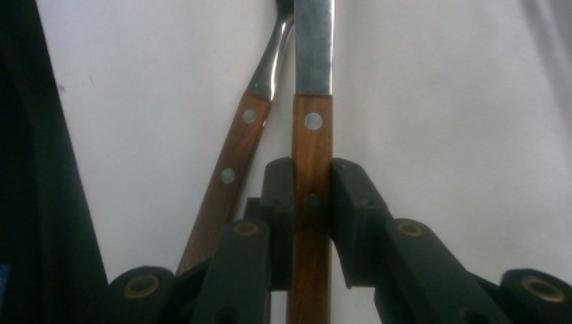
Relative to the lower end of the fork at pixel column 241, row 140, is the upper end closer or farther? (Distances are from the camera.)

farther

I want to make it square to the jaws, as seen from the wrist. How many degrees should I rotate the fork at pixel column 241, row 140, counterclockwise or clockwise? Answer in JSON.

{"turn": "CCW", "degrees": 21}

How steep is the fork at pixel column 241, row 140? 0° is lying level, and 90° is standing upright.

2°

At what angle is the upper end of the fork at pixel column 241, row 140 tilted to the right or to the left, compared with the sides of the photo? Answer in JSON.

{"direction": "right", "degrees": 21}

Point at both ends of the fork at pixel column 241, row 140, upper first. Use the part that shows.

column 294, row 1 and column 190, row 276

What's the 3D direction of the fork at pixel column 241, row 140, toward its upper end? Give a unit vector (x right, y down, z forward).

[0.33, -0.94, 0.12]

